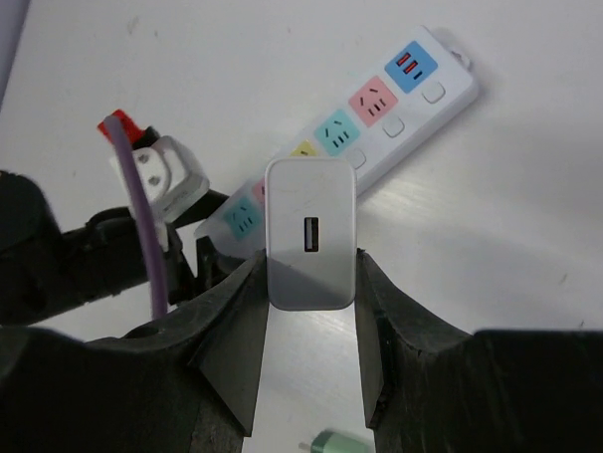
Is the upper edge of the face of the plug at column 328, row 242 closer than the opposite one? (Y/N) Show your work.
Normal (right, down, forward): (-0.03, 0.16, -0.99)
Result: Y
